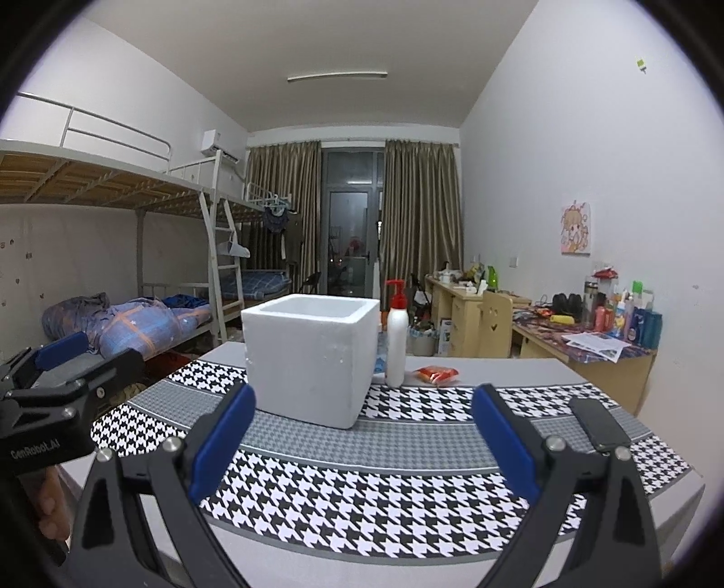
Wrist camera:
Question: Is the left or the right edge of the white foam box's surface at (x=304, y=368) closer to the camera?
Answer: The right edge.

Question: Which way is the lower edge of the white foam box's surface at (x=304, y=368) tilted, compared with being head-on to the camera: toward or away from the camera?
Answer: Away.

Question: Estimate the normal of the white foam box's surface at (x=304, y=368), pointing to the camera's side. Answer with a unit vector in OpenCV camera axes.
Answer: (-0.23, 0.14, -0.96)

